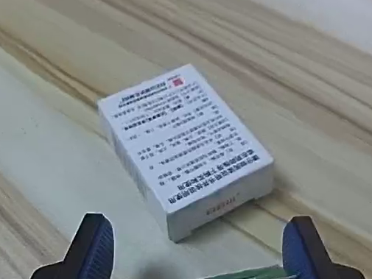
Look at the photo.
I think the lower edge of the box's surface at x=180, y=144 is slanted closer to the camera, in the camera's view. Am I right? yes
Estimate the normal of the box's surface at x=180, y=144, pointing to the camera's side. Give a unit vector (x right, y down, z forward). (-0.02, -0.62, -0.78)
